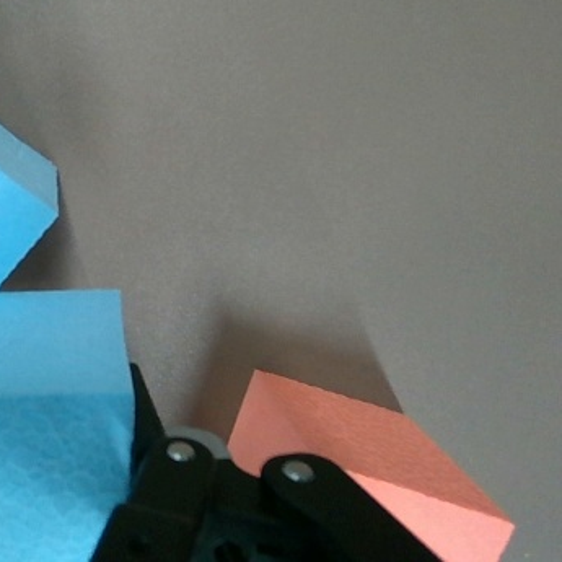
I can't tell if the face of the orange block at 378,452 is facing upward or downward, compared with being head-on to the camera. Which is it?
up
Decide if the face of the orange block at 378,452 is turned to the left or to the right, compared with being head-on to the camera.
right
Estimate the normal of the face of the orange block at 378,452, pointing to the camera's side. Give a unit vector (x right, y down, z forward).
x=0.35, y=-0.92, z=-0.19
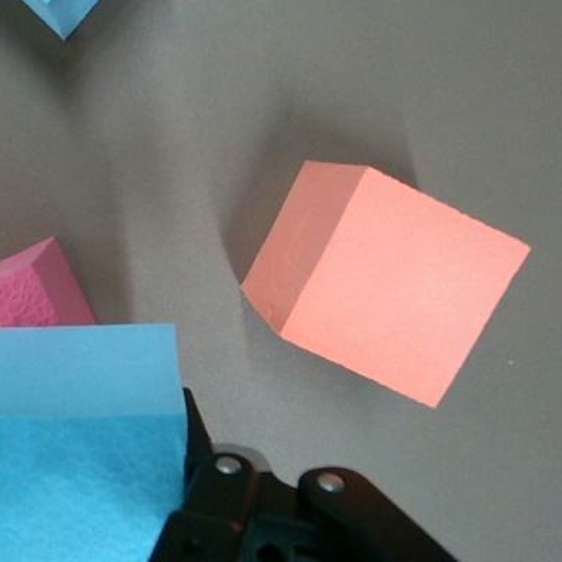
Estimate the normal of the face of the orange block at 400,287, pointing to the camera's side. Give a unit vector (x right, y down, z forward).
x=0.25, y=0.24, z=-0.94
